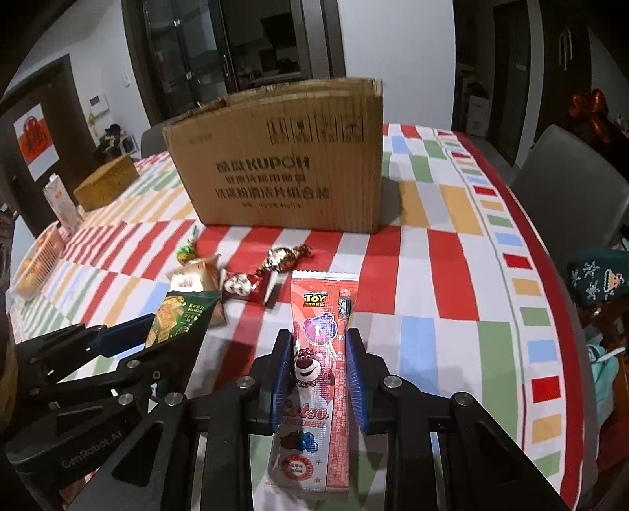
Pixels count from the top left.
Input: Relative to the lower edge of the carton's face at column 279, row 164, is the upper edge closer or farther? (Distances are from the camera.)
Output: closer
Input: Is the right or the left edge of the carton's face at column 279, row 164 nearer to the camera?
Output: the right edge
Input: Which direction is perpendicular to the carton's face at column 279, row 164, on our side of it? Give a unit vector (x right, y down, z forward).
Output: (-0.24, 0.74, -0.63)
